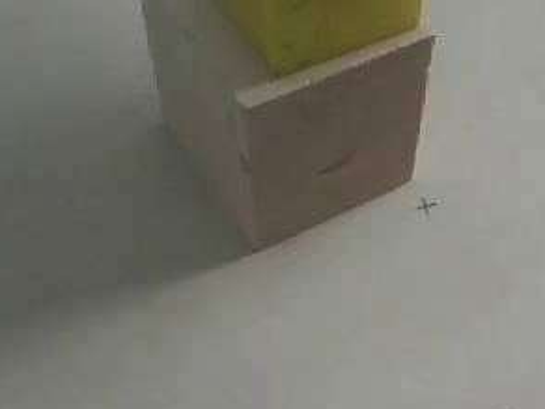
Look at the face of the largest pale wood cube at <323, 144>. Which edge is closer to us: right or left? the left edge
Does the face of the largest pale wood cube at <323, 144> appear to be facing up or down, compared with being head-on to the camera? down
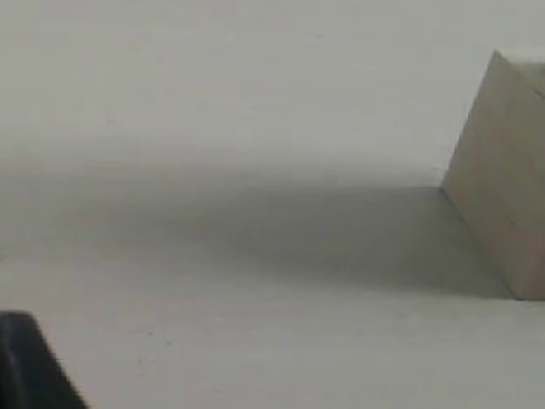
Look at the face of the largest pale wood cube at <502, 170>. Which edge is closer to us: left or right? the right edge
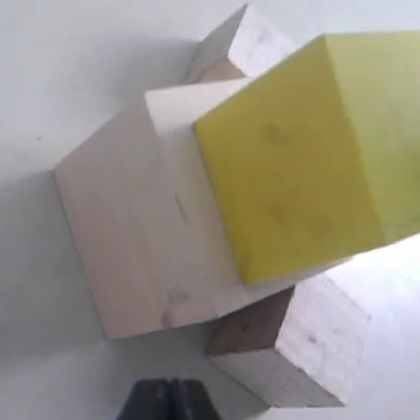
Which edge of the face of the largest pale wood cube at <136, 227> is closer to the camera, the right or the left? the right edge
